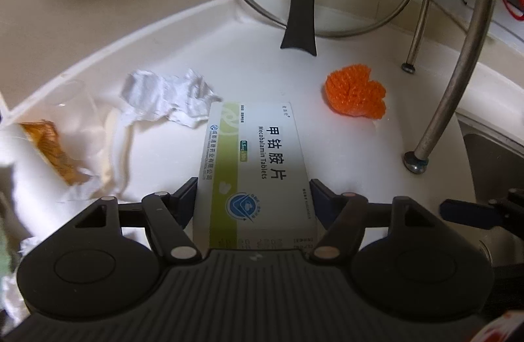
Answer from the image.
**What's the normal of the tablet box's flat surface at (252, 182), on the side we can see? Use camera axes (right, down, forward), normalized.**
[0.06, -0.62, -0.78]

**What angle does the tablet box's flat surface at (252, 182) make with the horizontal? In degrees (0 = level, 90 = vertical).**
2 deg

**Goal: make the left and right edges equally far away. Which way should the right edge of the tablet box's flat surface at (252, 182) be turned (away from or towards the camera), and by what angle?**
turn it towards the camera by 2 deg

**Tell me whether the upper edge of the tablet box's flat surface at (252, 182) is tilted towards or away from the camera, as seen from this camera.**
away

